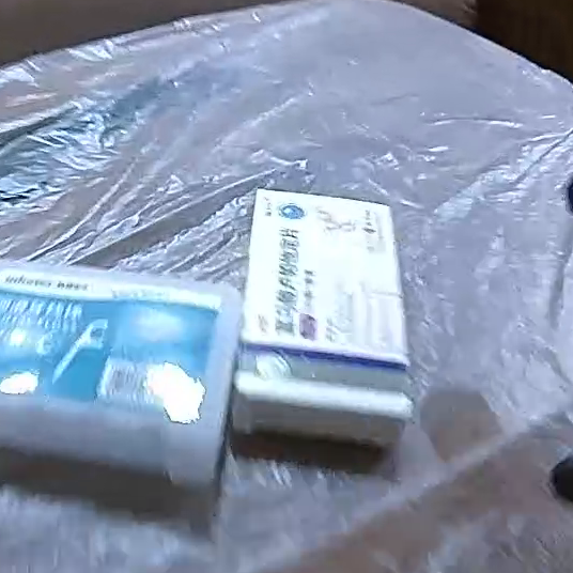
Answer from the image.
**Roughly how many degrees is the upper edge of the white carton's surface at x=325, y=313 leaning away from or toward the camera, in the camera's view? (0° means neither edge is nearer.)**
away from the camera by 44 degrees

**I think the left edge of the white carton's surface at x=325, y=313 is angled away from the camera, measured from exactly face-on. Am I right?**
no

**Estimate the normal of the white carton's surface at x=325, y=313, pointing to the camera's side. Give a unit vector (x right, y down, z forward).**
(0.13, -0.71, -0.69)

